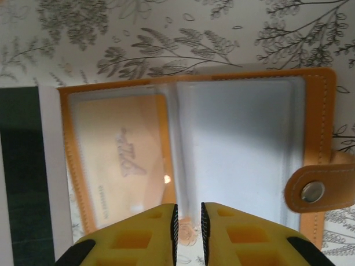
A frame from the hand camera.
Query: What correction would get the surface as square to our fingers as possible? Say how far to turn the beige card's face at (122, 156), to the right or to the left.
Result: Turn it to the left by 4 deg.
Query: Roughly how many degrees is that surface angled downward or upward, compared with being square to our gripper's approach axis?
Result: Upward by 11 deg.
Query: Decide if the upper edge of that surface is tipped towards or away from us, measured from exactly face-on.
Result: Towards us.
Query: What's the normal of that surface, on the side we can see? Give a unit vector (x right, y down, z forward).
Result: (0.04, 0.27, -0.96)
